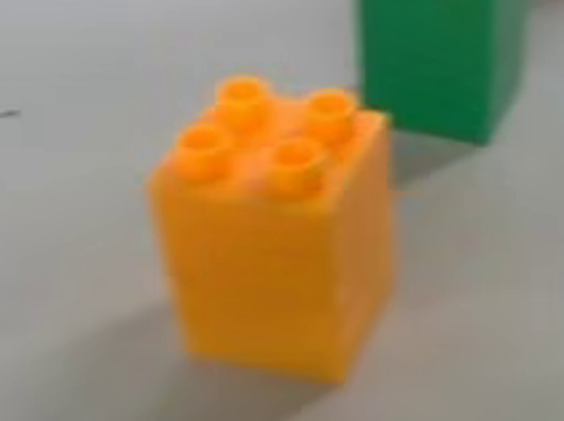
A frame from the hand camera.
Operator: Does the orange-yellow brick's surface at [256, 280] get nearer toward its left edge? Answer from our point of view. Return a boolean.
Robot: False
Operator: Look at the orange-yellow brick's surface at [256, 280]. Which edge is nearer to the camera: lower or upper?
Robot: Upper
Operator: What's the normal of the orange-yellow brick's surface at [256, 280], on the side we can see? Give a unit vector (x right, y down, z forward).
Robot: (-0.37, 0.50, -0.78)
